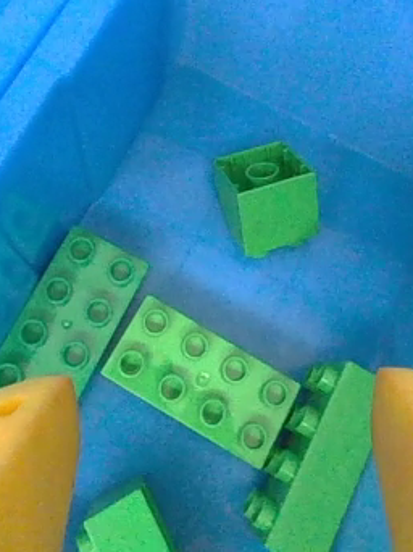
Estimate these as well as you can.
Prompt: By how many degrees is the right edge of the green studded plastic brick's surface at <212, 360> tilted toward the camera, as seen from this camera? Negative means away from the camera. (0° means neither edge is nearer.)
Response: -4

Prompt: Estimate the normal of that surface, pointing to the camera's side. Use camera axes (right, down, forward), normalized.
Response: (0.06, -0.12, -0.99)

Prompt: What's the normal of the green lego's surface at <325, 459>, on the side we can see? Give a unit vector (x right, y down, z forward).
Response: (0.09, -0.16, -0.98)

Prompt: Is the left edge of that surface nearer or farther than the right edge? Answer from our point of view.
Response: Nearer

